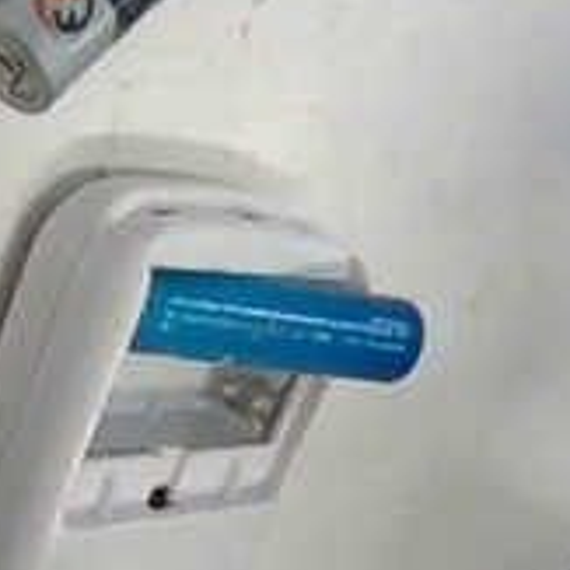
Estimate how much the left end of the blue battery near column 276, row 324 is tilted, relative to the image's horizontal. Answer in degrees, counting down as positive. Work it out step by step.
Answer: Ends: left column 137, row 306; right column 420, row 343
Result: -7
